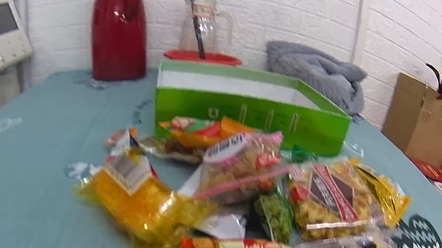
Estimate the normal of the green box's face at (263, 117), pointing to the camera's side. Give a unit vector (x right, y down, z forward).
(0.15, 0.36, -0.92)

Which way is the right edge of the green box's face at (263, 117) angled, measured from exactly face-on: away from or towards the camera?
away

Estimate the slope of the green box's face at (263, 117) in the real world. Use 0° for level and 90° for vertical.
88 deg

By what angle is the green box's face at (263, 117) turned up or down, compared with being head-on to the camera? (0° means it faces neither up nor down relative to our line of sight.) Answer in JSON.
{"direction": "down", "degrees": 20}

